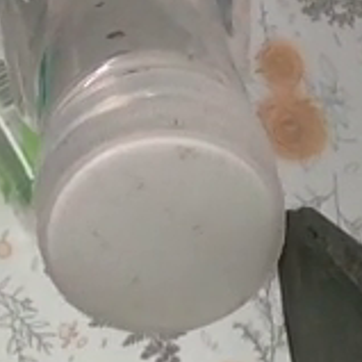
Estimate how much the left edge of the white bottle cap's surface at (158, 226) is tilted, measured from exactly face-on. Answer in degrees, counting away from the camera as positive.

-5

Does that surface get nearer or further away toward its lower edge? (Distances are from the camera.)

Further away.

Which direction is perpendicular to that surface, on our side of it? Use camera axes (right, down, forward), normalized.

(0.09, 0.46, -0.88)

